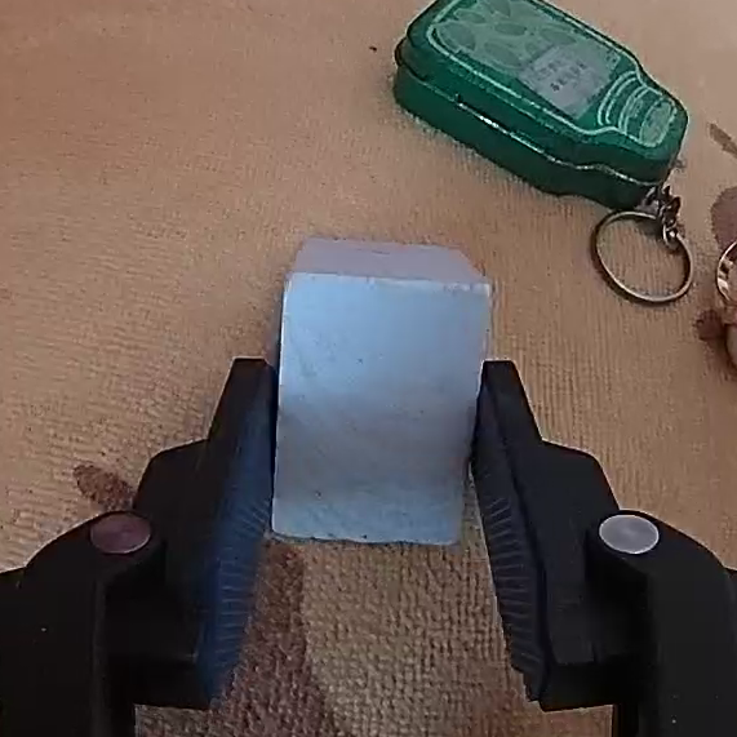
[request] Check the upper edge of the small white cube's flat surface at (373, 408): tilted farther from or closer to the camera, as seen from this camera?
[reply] Closer
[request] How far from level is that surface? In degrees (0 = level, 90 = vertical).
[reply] 47 degrees
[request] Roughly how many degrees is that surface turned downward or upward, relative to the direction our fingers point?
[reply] 11 degrees up
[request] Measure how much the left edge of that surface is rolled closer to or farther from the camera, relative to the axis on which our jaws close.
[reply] 0 degrees
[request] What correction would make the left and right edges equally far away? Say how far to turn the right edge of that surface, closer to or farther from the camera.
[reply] Turn it 1 degree closer to the camera
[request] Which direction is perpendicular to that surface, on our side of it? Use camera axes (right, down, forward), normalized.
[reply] x=0.01, y=0.31, z=-0.95
